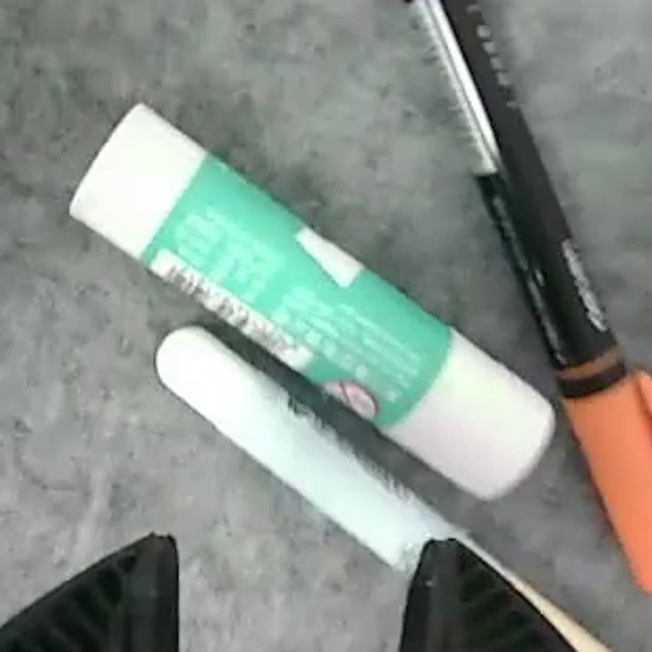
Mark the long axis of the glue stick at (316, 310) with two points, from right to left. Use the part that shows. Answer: (530, 470) and (102, 148)
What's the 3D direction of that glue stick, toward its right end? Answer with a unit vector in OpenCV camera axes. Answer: [0.79, 0.59, 0.15]
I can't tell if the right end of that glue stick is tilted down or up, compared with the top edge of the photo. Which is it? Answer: down
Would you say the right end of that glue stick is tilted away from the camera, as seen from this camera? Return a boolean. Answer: true
